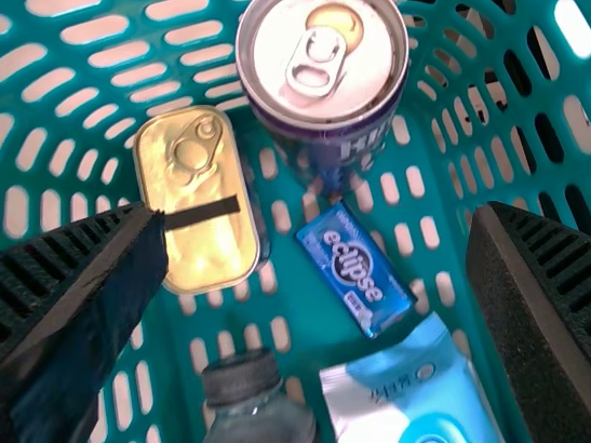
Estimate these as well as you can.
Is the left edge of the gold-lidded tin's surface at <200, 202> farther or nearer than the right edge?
Farther.

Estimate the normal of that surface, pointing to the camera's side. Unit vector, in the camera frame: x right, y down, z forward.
x=-0.08, y=-0.04, z=-1.00

